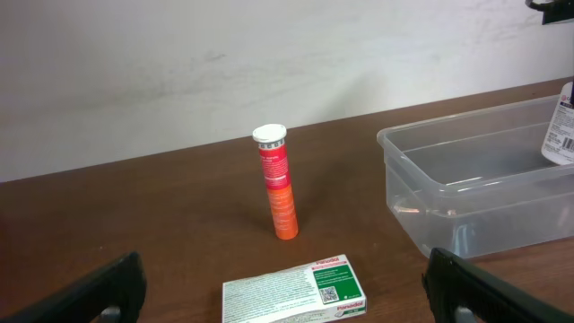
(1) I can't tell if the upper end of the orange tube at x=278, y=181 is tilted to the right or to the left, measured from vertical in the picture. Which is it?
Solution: Left.
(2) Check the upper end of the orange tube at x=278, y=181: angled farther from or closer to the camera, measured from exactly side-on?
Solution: Closer.
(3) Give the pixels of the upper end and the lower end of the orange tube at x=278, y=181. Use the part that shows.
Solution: x=268, y=124 and x=288, y=239
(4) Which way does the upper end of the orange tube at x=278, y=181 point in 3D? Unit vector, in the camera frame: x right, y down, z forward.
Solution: (-0.12, -0.84, -0.53)
